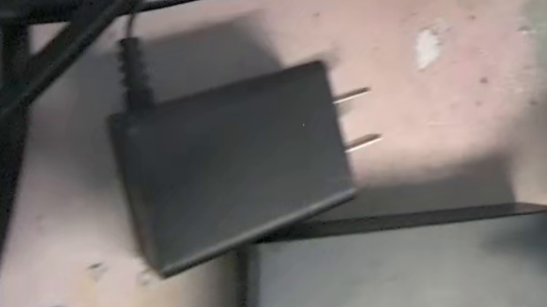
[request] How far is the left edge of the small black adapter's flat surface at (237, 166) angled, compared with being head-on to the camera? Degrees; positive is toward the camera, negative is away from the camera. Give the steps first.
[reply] Normal (right, down, forward): x=0.35, y=0.03, z=-0.94
Result: 18
